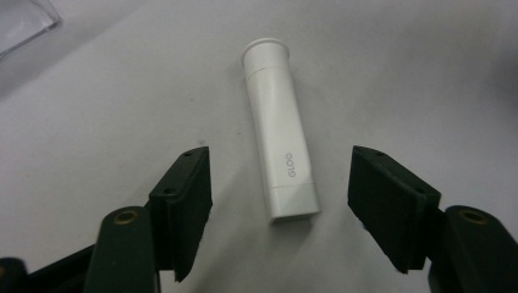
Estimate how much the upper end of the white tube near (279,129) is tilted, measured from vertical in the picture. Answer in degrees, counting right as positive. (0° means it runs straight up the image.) -11
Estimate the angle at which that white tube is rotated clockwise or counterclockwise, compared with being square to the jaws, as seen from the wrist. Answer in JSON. {"direction": "counterclockwise", "degrees": 11}
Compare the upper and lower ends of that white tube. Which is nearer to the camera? lower
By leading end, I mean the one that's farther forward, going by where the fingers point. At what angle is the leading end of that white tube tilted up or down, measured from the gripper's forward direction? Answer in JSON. {"direction": "up", "degrees": 48}
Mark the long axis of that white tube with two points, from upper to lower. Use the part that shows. (261,38) and (296,217)
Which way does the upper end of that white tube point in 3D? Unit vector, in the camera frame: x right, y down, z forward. [-0.14, -0.90, 0.41]
